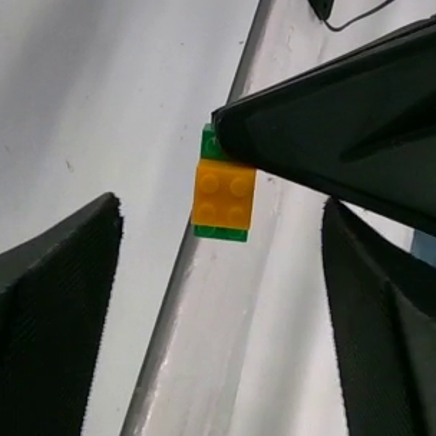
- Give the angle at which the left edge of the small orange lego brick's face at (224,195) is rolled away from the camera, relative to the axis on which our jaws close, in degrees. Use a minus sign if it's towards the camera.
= -2
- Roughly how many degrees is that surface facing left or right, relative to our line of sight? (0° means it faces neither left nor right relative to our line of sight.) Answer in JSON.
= {"direction": "none", "degrees": 0}
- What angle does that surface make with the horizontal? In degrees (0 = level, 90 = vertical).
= 59 degrees.
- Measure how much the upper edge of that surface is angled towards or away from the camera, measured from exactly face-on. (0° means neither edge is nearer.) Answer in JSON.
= {"direction": "towards", "degrees": 7}
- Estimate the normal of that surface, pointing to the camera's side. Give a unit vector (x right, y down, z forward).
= x=-0.02, y=0.16, z=-0.99
